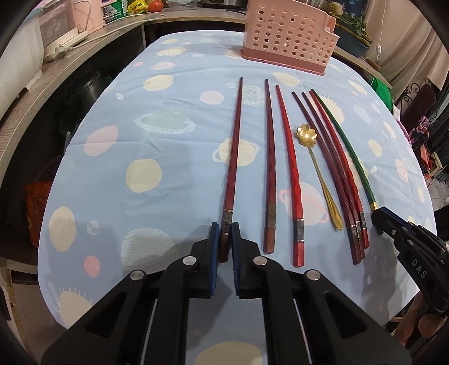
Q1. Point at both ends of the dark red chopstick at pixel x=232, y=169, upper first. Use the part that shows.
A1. x=241, y=77 and x=221, y=262

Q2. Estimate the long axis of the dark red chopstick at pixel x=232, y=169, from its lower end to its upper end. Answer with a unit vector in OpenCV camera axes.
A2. x=0.11, y=-0.89, z=0.45

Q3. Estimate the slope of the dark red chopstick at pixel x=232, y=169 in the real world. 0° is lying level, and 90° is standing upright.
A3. 0°.

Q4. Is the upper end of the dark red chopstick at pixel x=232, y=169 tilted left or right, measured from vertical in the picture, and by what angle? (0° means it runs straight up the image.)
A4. Right by 6°.

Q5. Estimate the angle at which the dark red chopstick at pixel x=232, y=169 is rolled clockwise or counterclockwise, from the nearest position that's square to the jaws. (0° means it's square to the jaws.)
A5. Clockwise by 9°.

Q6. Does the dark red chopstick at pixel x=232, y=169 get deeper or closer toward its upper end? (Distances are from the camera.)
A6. Deeper.

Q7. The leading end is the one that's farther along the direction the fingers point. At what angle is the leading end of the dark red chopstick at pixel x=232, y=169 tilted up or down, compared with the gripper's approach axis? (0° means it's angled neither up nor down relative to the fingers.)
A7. Up by 48°.

